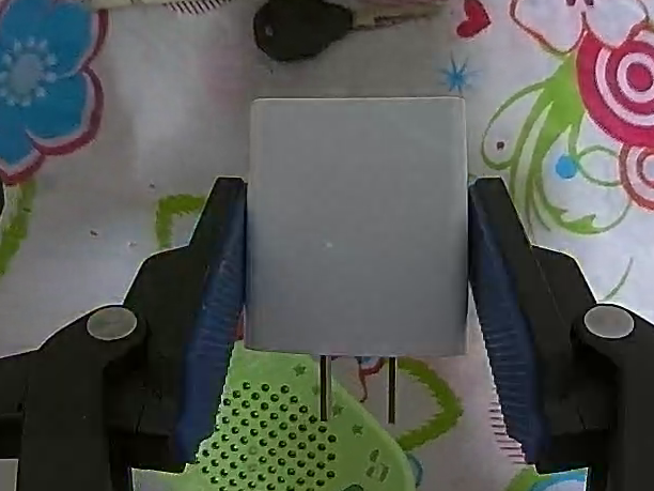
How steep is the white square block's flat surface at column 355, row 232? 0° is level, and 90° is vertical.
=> 11 degrees
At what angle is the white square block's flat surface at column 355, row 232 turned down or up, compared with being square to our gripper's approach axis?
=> 30 degrees up
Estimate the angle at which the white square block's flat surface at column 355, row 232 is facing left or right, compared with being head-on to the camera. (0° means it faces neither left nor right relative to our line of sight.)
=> 7 degrees left
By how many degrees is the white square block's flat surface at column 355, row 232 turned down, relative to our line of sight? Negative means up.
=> 2
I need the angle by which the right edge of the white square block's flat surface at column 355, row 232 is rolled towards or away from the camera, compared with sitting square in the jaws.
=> 7 degrees towards
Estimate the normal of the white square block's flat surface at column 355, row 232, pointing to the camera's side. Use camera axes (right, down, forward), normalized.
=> x=-0.16, y=0.06, z=-0.99
